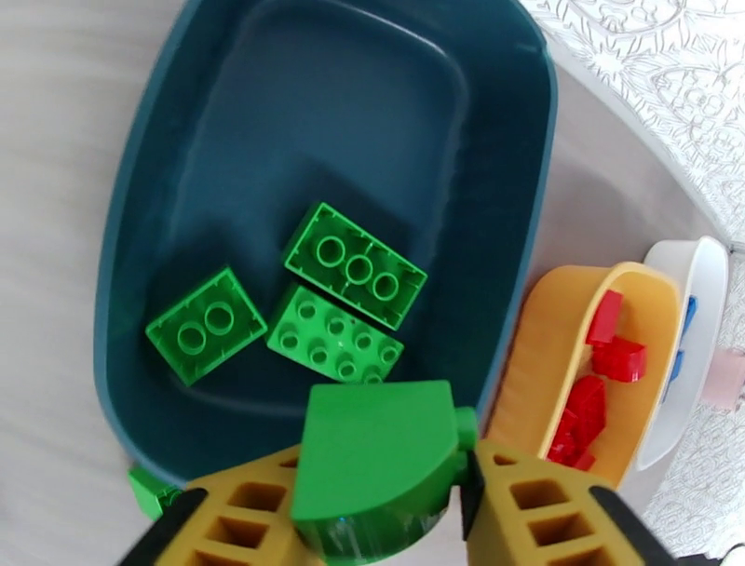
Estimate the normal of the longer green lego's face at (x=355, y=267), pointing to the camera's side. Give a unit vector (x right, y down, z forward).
x=0.29, y=0.15, z=-0.95

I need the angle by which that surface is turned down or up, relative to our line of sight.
6 degrees down

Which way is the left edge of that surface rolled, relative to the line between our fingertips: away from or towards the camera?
Towards

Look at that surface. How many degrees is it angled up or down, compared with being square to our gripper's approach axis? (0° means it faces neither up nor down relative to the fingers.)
20 degrees up

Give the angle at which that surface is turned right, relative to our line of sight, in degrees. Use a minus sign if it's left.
14

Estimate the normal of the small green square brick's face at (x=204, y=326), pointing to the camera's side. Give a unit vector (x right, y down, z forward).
x=0.40, y=0.20, z=-0.89

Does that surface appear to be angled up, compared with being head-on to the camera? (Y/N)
N

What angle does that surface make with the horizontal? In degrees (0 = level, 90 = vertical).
2 degrees

